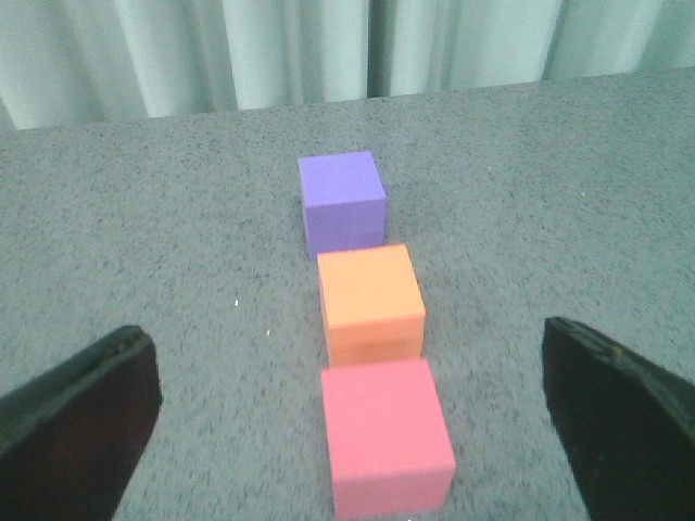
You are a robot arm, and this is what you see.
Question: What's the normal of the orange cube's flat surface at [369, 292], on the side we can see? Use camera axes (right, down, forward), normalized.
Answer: x=-0.01, y=-0.68, z=-0.73

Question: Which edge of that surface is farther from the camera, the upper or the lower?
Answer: The upper edge

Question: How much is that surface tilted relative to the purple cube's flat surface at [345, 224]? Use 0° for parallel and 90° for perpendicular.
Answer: 87 degrees

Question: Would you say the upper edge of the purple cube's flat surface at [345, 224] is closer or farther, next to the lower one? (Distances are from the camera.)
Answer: Closer

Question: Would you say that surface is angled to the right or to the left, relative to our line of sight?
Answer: To the right

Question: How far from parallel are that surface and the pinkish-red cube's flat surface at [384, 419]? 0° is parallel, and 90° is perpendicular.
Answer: 88 degrees

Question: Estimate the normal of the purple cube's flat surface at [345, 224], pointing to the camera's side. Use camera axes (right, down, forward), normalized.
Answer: x=0.16, y=0.76, z=-0.64

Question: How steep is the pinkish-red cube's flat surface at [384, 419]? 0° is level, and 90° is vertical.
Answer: 0 degrees

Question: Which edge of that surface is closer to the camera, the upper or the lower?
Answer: The lower edge

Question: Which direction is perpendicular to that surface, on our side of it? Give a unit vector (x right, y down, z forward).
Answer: x=-0.01, y=-0.67, z=-0.74

